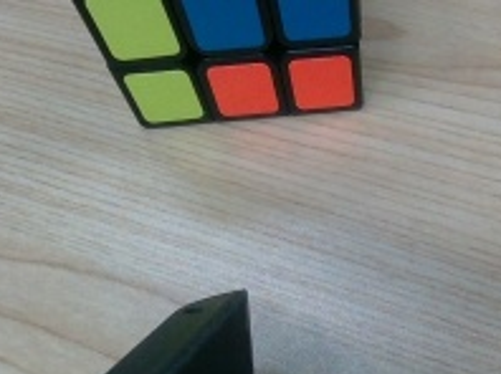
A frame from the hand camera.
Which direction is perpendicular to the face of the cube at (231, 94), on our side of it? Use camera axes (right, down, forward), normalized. x=-0.04, y=0.72, z=-0.69
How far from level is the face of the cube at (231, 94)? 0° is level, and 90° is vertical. 86°
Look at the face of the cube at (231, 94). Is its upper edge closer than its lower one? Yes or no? yes
